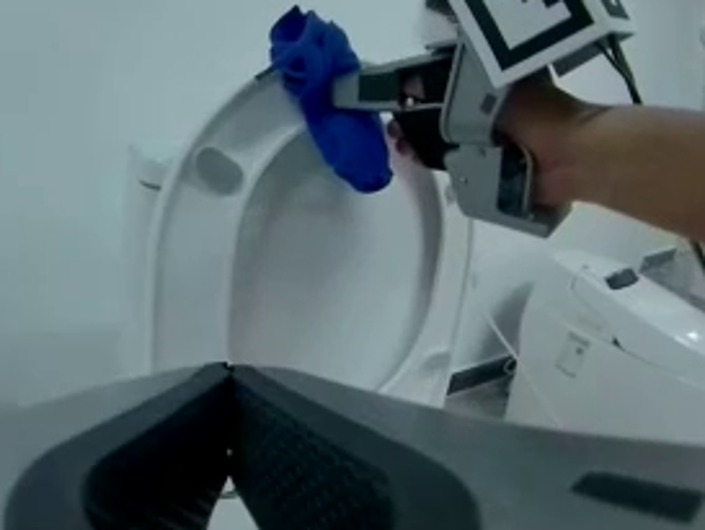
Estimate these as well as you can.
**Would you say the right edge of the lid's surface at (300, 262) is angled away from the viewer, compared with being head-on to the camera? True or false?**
True.

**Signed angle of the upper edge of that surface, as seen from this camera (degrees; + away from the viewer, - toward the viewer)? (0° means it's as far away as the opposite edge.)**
-20

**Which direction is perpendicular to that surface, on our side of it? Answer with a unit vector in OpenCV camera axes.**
(0.62, 0.29, -0.73)

